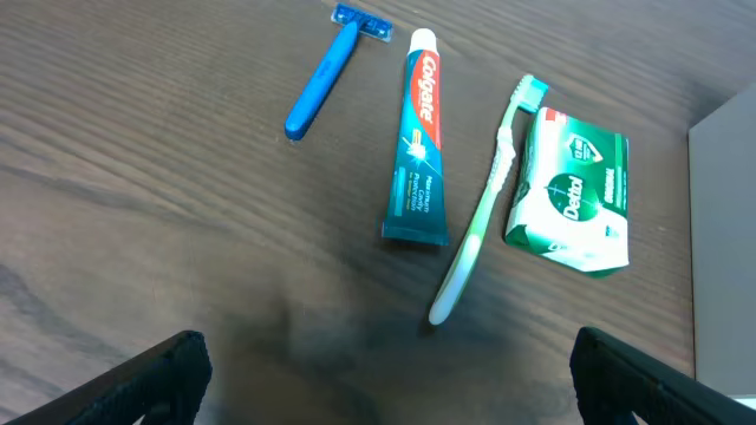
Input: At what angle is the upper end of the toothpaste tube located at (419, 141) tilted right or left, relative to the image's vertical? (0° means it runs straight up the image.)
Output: 4 degrees right
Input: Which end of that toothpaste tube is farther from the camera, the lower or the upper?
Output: the upper end
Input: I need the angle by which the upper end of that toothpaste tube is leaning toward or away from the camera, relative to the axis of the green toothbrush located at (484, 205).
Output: 9 degrees toward the camera
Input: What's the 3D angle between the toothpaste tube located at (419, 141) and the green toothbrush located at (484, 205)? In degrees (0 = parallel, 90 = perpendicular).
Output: 20 degrees
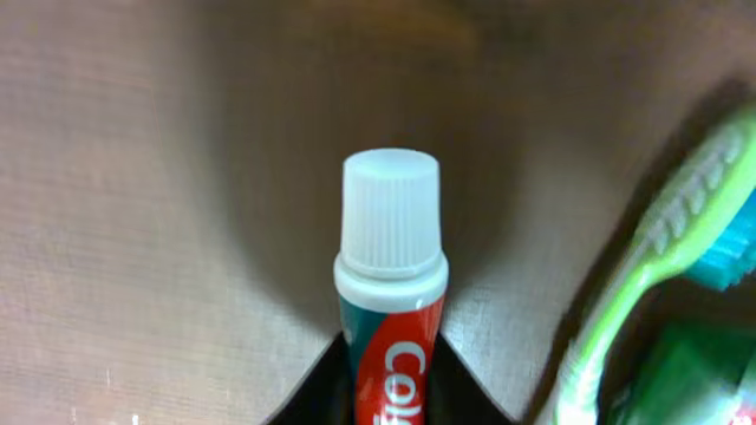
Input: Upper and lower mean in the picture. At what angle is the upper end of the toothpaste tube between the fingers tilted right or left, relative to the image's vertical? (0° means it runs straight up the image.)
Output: 1 degree left
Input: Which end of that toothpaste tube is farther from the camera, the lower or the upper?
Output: the lower end
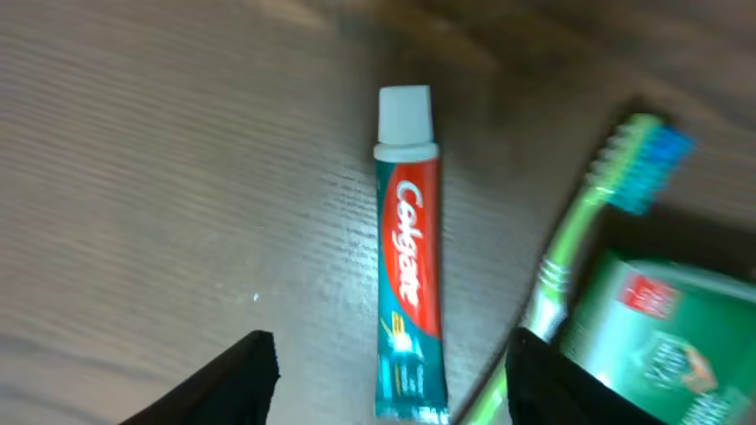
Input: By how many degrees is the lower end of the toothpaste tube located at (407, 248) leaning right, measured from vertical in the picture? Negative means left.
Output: 1
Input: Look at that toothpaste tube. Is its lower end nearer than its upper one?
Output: no
